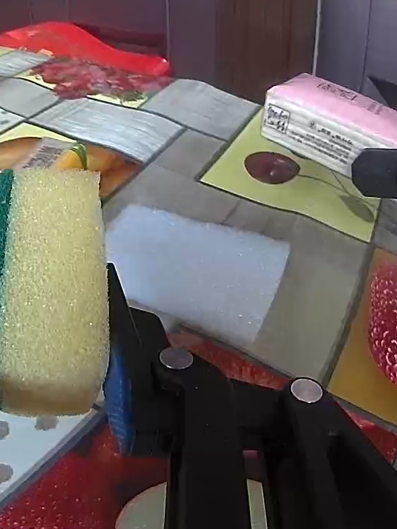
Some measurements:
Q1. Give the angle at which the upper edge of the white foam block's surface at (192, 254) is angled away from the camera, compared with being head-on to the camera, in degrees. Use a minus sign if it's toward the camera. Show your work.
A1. Normal (right, down, forward): [0.07, -0.67, -0.74]
Result: 44

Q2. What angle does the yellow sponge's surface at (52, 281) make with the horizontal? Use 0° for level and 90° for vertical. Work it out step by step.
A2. Normal (right, down, forward): [0.36, -0.52, -0.78]
Up: [0.12, -0.70, -0.71]
Result: 18°

